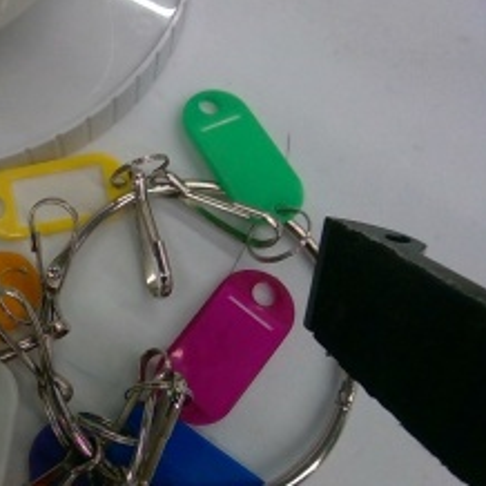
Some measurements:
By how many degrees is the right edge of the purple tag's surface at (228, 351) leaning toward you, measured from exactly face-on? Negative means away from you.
-17
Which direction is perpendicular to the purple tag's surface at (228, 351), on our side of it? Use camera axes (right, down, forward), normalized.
x=0.31, y=-0.23, z=-0.92
